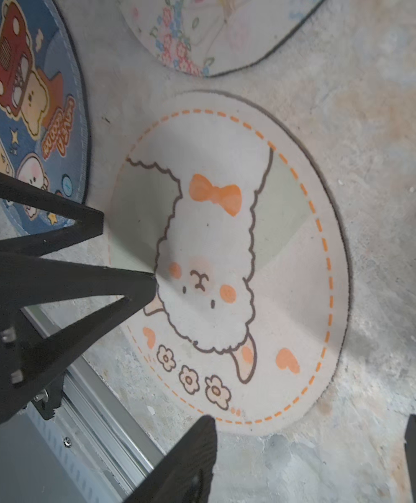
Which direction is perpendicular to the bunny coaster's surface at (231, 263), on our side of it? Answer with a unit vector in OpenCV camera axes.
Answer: x=-0.73, y=0.14, z=-0.67
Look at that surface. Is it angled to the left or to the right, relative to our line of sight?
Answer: left
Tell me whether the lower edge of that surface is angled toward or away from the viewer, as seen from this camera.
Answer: away
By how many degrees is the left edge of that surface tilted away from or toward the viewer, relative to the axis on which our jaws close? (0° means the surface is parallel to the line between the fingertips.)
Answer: away by 27 deg
